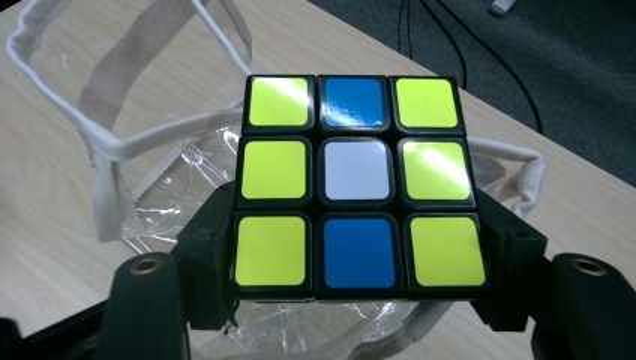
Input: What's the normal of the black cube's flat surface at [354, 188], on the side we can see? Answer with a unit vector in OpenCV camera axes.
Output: (-0.01, -0.38, -0.93)
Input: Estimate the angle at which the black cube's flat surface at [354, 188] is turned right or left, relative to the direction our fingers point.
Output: left by 1 degree
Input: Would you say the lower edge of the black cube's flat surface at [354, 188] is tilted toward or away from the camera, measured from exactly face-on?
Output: toward the camera
